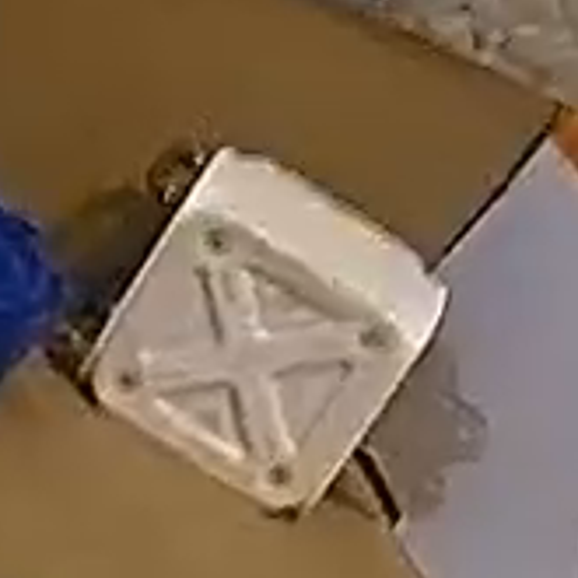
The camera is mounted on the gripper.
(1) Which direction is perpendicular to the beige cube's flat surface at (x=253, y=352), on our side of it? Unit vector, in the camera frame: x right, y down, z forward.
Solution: (-0.11, 0.25, -0.96)
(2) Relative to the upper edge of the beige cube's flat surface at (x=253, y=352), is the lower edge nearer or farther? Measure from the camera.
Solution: farther
